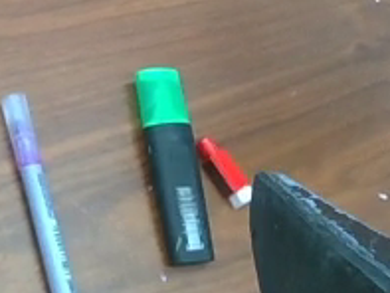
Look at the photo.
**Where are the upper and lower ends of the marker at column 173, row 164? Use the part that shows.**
column 154, row 66 and column 192, row 266

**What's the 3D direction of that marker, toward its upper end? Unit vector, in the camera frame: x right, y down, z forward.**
x=-0.18, y=-0.95, z=0.24

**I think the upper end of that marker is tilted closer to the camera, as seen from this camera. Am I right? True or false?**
false

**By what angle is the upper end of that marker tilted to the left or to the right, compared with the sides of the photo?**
11° left

